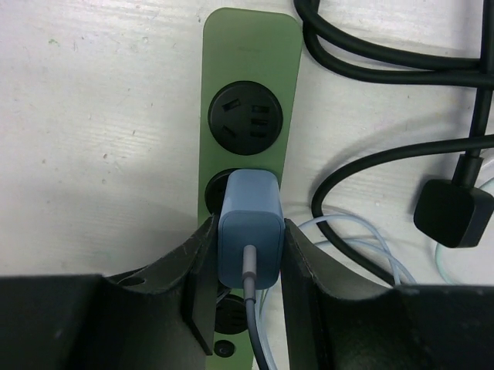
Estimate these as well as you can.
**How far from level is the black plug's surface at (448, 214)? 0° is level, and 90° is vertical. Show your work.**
Normal (right, down, forward): [-0.90, 0.01, -0.43]
Up: [-0.08, 0.39, -0.92]
Result: 62 deg

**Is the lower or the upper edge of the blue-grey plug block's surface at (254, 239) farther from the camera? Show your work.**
Normal (right, down, forward): [-0.06, 0.32, -0.95]
Result: The lower edge

